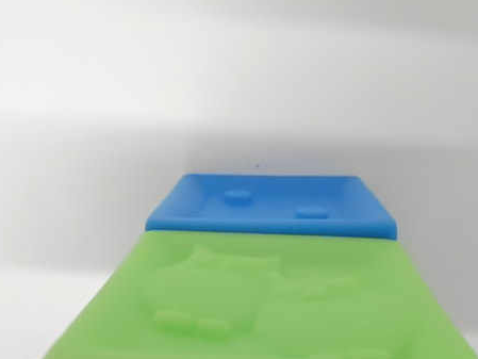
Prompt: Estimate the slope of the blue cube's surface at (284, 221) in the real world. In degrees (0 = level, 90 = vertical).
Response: 89 degrees.

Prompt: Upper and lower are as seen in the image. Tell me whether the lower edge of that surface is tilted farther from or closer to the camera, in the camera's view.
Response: Closer.

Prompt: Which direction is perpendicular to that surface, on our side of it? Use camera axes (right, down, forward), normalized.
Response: x=0.02, y=-0.98, z=-0.21

